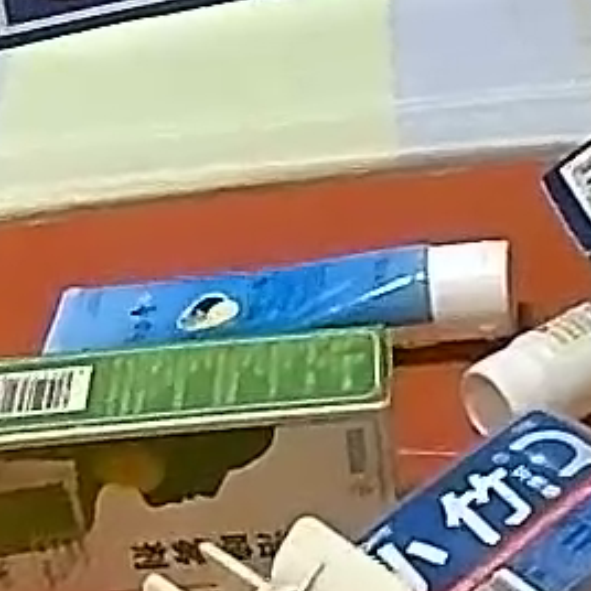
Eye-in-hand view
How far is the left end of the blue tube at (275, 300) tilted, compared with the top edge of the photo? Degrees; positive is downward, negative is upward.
6
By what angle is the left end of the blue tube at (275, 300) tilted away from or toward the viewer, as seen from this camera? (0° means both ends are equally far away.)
away by 25 degrees
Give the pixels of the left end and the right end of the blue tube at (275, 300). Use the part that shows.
(41, 325) and (511, 280)
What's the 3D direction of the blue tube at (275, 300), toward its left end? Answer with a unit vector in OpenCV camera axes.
(-0.91, 0.08, 0.41)
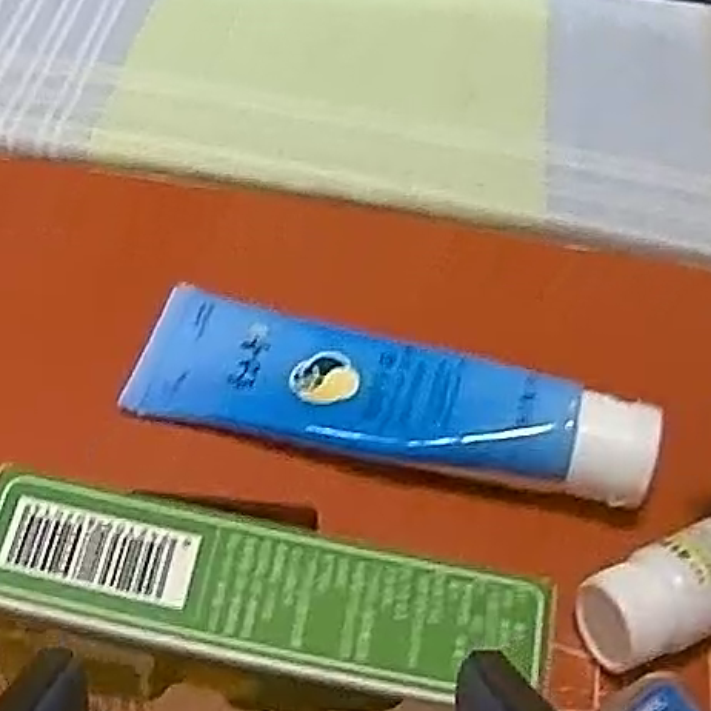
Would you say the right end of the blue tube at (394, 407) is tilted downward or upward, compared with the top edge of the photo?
down
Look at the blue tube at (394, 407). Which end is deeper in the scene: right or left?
left
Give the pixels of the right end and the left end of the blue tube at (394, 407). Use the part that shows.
(658, 464) and (129, 350)
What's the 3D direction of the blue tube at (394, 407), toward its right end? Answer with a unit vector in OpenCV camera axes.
(0.95, 0.20, -0.23)
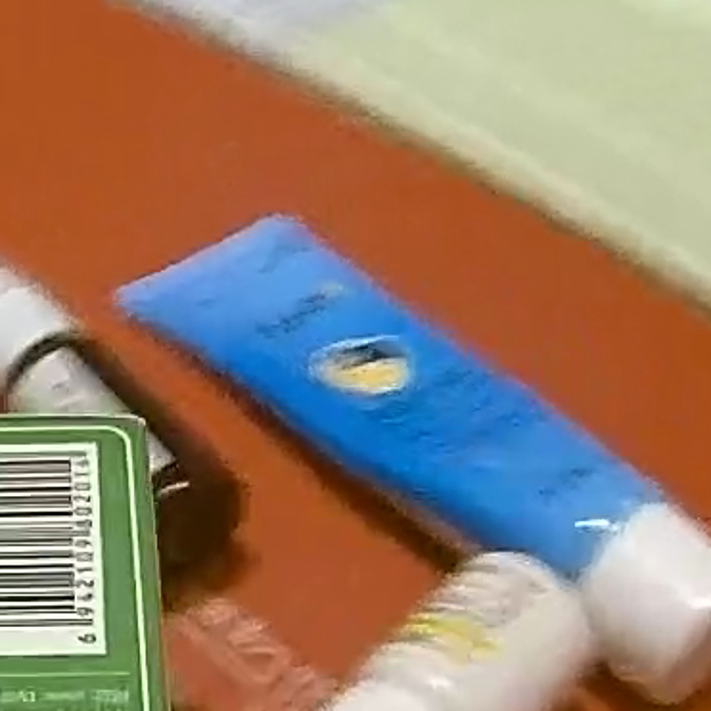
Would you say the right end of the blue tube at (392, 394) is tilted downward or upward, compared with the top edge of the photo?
down
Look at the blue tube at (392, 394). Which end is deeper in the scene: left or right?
left
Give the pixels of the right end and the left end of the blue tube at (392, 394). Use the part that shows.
(624, 564) and (154, 230)
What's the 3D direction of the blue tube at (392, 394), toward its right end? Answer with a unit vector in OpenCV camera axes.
(0.63, 0.43, -0.64)
